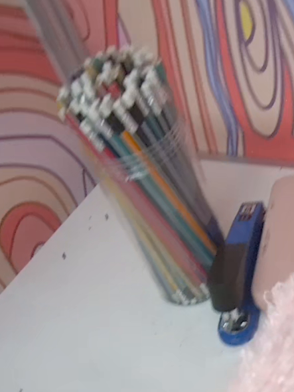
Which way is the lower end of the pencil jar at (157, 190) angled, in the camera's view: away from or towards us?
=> Away.
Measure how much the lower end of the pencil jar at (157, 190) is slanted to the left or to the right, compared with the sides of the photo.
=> 20° right.
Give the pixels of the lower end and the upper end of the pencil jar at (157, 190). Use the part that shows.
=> (198, 303) and (107, 51)
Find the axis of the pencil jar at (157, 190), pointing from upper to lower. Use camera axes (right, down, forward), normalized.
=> [0.31, 0.81, 0.50]
